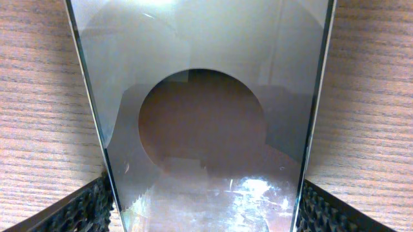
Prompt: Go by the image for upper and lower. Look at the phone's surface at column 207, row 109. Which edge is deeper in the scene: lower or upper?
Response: the lower edge

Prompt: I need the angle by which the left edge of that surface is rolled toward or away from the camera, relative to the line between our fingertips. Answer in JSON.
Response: {"direction": "away", "degrees": 1}

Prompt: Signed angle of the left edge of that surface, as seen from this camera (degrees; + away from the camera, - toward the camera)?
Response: 1

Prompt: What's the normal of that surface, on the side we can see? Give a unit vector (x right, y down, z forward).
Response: (-0.02, 0.37, -0.93)

